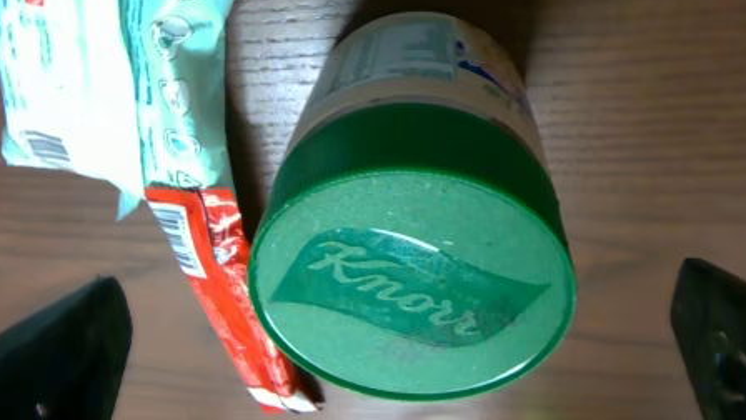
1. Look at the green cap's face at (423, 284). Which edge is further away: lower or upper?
The lower edge.
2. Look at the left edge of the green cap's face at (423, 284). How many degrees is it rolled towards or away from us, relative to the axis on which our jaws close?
4° away from us.
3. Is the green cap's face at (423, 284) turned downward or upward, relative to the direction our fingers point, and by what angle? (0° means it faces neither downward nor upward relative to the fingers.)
2° downward.
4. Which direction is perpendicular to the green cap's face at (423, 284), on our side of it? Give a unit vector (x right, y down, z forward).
(-0.10, 0.59, -0.80)
